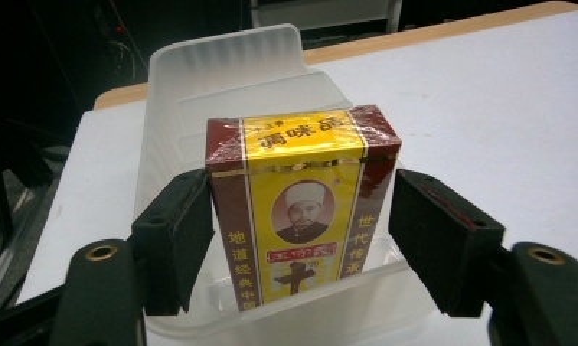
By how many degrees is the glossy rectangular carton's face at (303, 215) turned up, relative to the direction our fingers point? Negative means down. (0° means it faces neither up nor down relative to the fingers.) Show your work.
Normal (right, down, forward): (0.15, 0.57, -0.81)
Fingers: (-0.05, -0.30, 0.95)
Result: -18
